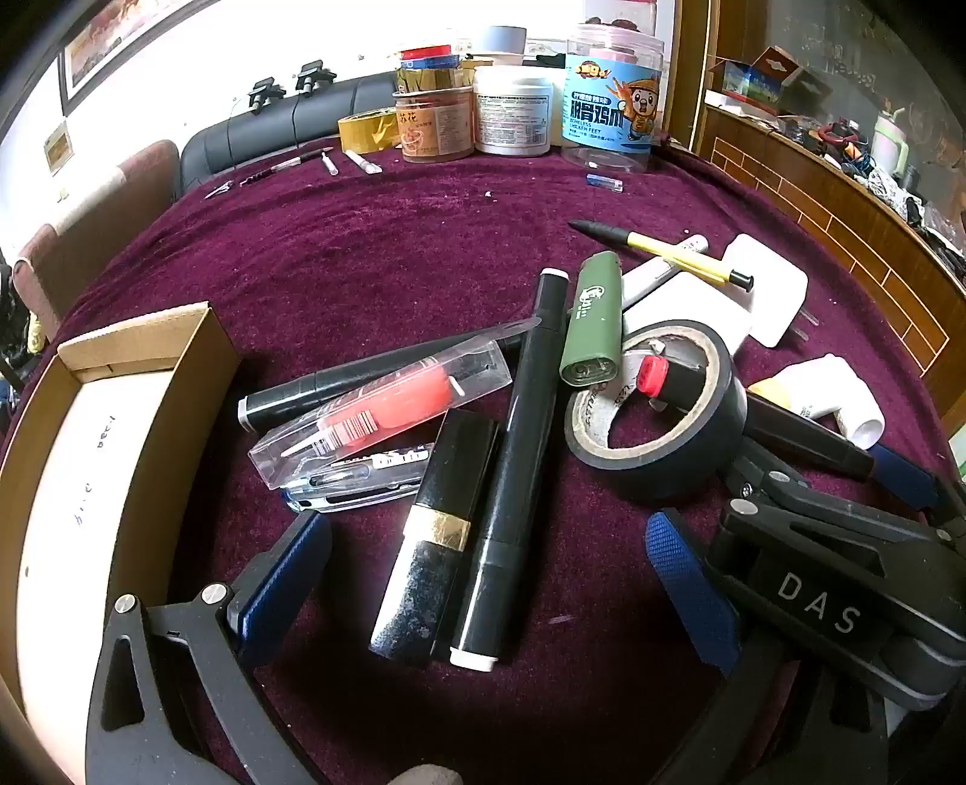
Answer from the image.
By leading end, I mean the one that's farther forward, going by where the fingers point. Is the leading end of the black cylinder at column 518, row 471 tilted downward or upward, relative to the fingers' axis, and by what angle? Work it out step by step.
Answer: Ends: upper column 559, row 270; lower column 467, row 667
Axis, lower to upper (right, down, forward): x=0.25, y=-0.84, z=0.49
Fingers: x=-0.01, y=-0.22, z=0.97
Result: 47° up.
